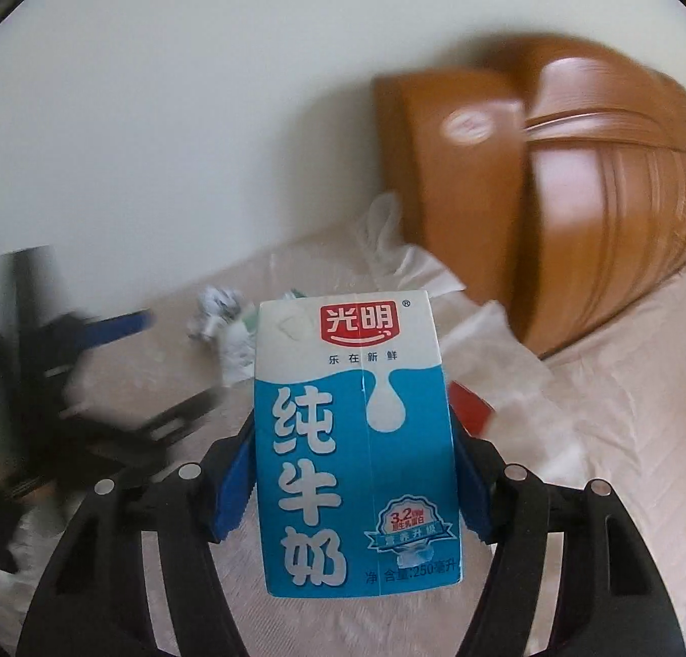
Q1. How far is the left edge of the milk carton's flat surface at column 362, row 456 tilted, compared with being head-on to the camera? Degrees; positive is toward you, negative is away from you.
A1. 0

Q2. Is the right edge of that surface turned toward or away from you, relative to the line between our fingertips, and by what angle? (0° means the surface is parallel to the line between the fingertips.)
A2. 2 degrees toward.

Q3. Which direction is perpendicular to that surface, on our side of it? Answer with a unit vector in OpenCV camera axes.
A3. (-0.05, -0.46, -0.89)

